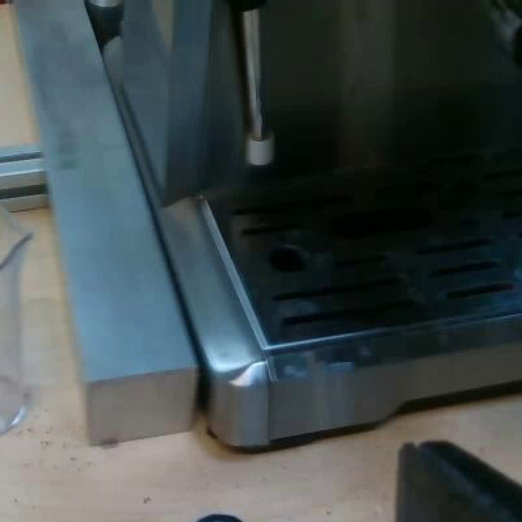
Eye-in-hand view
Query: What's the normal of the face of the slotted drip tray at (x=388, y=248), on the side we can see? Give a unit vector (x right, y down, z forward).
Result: x=0.13, y=-0.71, z=-0.69
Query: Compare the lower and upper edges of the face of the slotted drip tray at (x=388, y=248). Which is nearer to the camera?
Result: lower
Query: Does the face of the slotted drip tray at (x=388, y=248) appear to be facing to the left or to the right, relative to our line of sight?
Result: right
